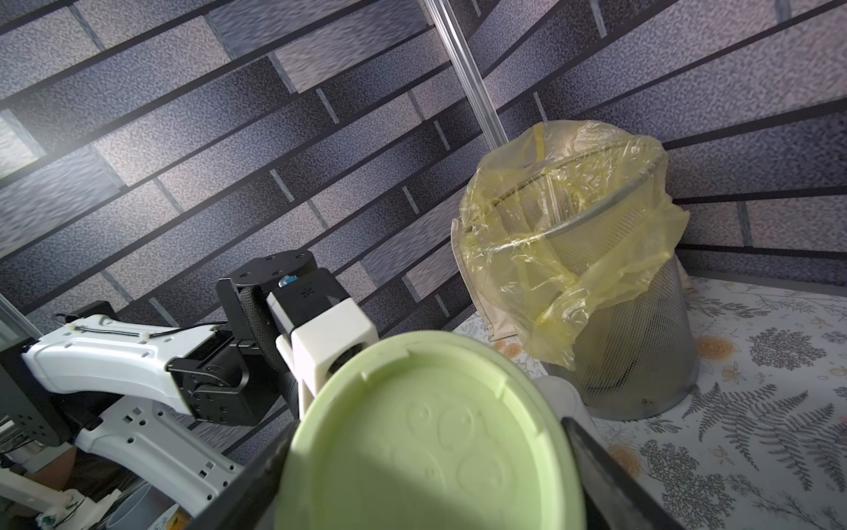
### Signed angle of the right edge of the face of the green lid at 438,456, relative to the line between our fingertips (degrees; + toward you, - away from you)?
5

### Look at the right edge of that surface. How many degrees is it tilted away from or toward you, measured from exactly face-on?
Toward by 4°

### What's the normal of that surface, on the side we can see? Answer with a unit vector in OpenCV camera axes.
x=-0.11, y=-0.46, z=-0.88

